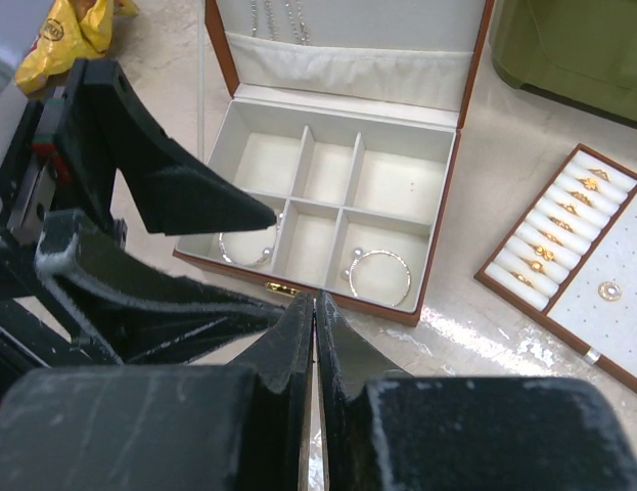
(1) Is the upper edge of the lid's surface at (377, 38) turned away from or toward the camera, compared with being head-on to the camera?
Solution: Toward.
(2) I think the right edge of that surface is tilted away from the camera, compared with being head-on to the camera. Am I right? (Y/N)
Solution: N
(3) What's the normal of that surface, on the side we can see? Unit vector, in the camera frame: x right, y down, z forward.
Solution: x=-0.31, y=0.80, z=-0.51
